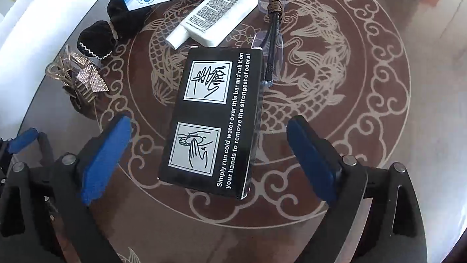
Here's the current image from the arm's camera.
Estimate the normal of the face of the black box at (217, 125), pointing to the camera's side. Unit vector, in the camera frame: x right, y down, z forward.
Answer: (-0.18, -0.15, -0.97)
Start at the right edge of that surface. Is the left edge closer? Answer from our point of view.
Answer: no
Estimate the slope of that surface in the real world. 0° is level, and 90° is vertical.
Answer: 5 deg
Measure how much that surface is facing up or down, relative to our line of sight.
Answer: 11 deg up
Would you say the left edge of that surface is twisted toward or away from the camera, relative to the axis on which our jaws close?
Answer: away from the camera
